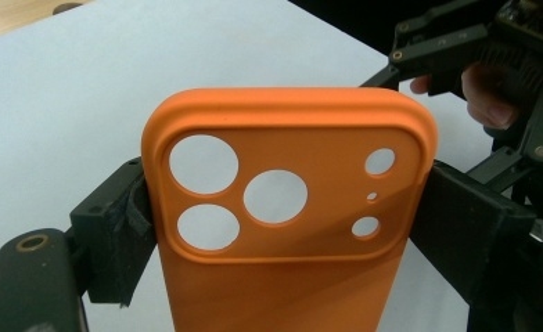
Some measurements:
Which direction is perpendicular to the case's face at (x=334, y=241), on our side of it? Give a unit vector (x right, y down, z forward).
[0.10, 0.45, -0.89]
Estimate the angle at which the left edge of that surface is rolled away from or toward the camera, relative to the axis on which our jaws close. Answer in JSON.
{"direction": "toward", "degrees": 2}
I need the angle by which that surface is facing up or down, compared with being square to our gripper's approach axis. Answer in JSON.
{"direction": "down", "degrees": 9}
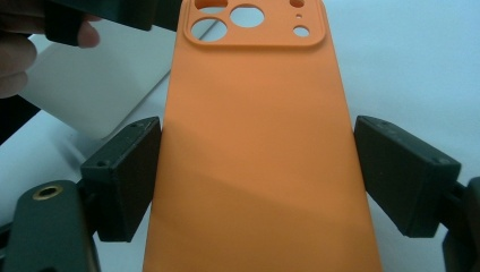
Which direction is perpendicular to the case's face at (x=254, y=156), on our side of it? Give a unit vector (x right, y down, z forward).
[-0.01, -0.35, -0.93]
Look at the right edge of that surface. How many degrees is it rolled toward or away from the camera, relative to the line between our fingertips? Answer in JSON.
{"direction": "toward", "degrees": 1}
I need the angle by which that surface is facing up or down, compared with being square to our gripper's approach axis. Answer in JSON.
{"direction": "up", "degrees": 39}
